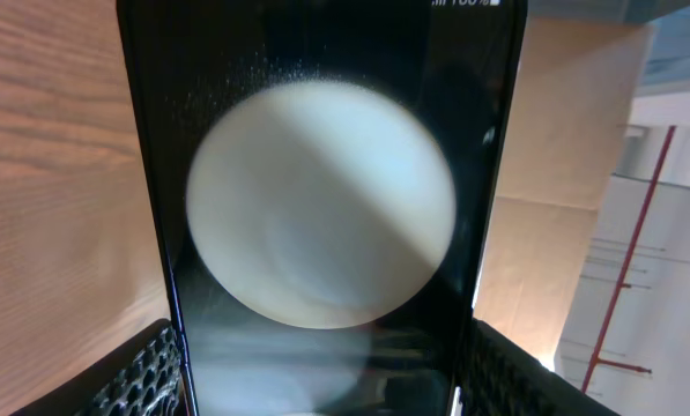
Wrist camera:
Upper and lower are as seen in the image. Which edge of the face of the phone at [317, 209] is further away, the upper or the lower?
lower
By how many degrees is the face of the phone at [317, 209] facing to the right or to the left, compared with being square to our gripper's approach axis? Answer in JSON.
{"direction": "none", "degrees": 0}
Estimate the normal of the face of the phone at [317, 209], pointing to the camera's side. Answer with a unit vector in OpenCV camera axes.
[0.05, 0.34, -0.94]
